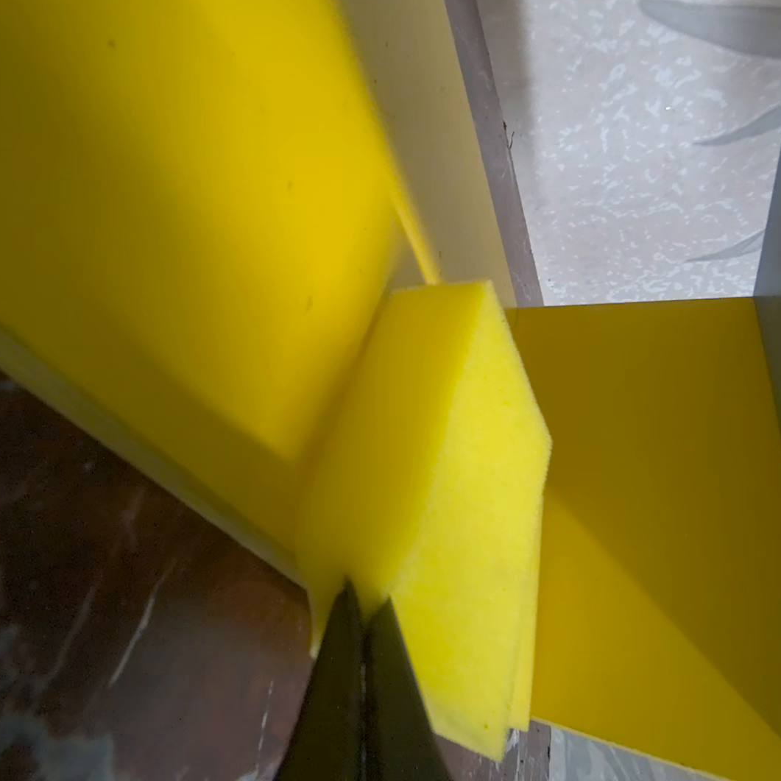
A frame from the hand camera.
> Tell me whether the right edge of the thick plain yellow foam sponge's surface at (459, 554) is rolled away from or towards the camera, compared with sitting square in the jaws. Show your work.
Normal (right, down, forward): [0.79, -0.03, -0.62]
Line between the fingertips: [1.00, -0.01, 0.07]
Result: away
